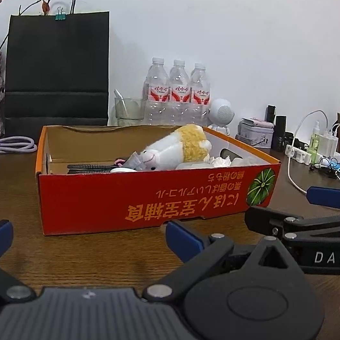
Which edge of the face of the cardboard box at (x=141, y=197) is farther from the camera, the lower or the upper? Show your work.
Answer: Normal (right, down, forward): (0.40, 0.41, -0.82)
Result: lower
